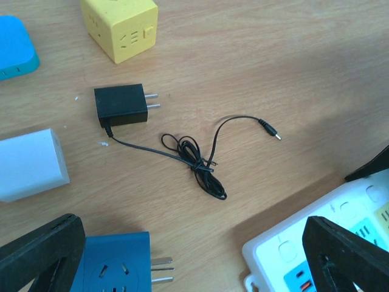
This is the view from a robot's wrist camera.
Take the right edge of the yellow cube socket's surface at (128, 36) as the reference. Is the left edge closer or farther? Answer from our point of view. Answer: closer
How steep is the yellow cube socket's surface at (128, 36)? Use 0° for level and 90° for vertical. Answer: 89 degrees
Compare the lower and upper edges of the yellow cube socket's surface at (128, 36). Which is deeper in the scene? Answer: the lower edge
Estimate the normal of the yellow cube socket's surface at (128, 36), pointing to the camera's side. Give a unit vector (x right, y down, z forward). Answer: x=0.63, y=0.76, z=-0.14
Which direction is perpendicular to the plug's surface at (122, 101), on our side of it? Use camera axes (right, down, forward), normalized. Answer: x=0.22, y=-0.33, z=-0.92
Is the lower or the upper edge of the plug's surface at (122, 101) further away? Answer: the upper edge
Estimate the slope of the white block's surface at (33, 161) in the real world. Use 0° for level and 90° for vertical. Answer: 1 degree
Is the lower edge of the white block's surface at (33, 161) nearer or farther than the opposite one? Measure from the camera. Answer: nearer
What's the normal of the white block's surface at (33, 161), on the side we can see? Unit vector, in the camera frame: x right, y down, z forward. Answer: x=0.21, y=-0.31, z=-0.93
